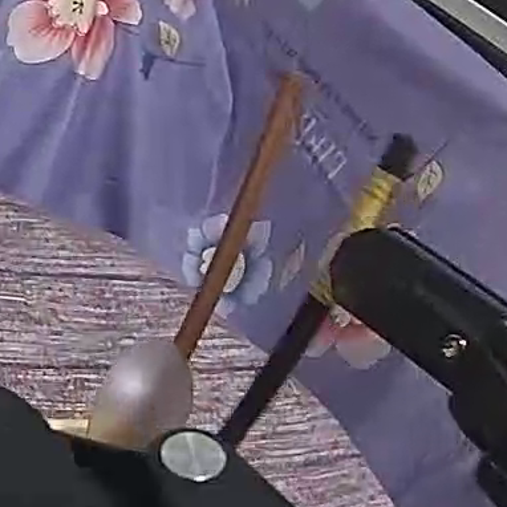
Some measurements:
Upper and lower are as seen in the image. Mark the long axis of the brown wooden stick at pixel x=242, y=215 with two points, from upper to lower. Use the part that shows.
x=296, y=71 and x=178, y=355

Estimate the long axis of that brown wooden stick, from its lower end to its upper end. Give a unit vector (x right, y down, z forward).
x=0.39, y=-0.92, z=0.03

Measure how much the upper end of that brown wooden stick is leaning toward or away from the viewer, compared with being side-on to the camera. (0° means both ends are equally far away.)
away from the viewer by 4 degrees

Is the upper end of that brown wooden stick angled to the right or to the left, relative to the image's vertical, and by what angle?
to the right by 23 degrees

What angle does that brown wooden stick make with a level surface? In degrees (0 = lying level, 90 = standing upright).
62 degrees

